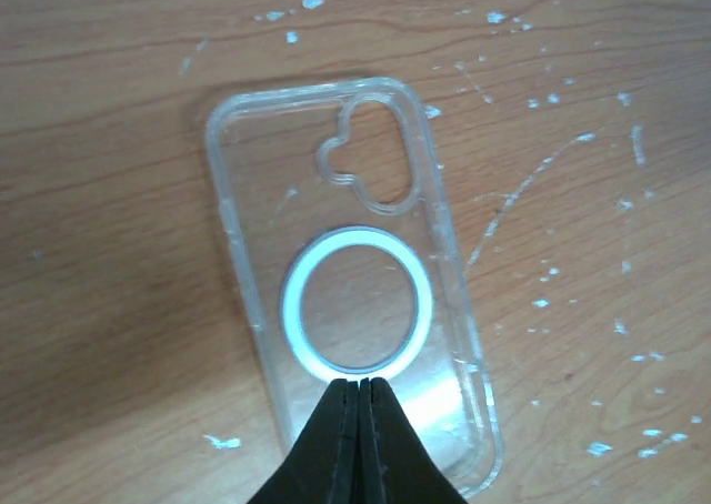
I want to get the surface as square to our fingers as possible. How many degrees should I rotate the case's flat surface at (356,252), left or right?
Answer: turn it 24 degrees left
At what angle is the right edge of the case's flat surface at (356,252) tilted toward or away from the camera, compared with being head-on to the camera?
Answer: 21 degrees away
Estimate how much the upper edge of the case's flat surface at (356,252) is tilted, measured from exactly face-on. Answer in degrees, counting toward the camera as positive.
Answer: -3
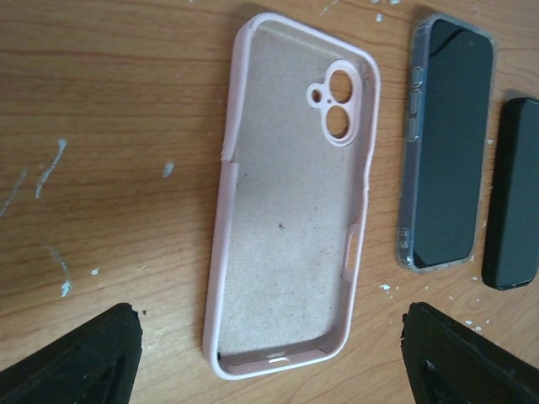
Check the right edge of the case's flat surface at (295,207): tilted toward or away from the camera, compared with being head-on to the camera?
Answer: away
